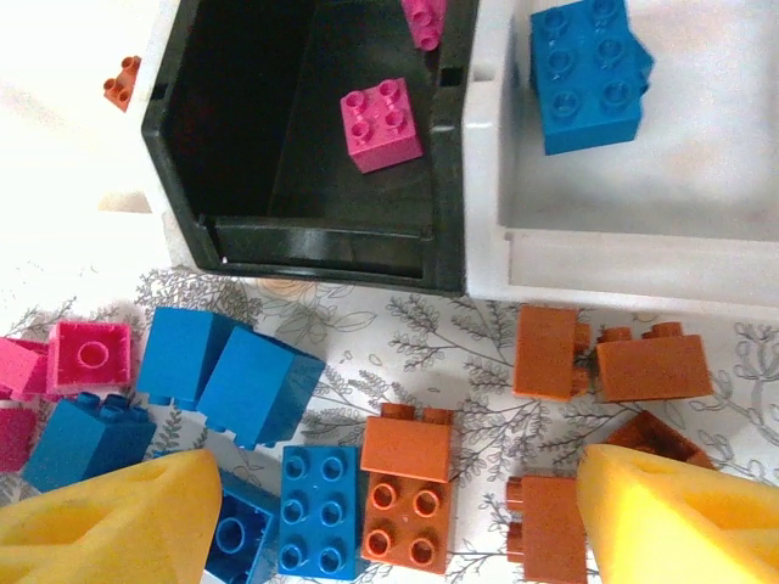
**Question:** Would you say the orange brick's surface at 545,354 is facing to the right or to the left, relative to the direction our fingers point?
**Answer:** left

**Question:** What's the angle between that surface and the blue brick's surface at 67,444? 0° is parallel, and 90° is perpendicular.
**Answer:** 1°

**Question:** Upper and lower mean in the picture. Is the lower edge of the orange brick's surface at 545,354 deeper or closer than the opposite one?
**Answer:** closer

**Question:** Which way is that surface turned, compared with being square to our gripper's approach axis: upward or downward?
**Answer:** up

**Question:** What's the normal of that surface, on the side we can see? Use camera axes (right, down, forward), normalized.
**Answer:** x=-0.28, y=-0.27, z=-0.92

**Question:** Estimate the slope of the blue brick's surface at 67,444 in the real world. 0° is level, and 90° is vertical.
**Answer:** 1°

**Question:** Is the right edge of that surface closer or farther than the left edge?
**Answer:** closer

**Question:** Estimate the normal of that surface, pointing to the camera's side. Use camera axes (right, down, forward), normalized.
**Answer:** x=-0.28, y=-0.25, z=-0.92

